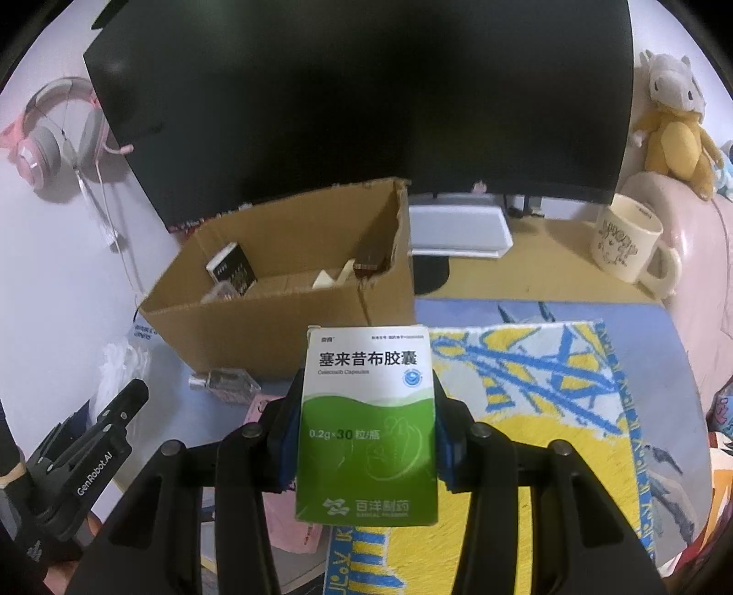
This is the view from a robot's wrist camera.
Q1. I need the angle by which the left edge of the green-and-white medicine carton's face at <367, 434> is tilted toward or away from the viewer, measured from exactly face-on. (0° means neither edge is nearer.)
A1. away from the viewer by 4 degrees

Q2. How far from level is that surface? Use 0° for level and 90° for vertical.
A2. 13 degrees

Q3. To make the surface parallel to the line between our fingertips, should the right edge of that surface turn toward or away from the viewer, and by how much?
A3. turn it away from the viewer by 5 degrees

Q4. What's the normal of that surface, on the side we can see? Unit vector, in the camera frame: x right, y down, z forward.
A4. (-0.08, -0.57, -0.82)

